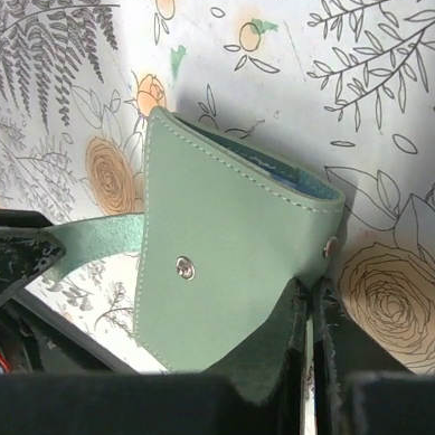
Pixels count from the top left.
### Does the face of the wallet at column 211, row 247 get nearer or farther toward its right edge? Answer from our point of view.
Nearer

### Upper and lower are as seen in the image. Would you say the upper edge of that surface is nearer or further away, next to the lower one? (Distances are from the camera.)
Nearer

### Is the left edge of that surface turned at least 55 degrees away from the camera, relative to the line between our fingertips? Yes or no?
No

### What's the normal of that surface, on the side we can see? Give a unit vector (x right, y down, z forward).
[-0.73, 0.25, -0.64]

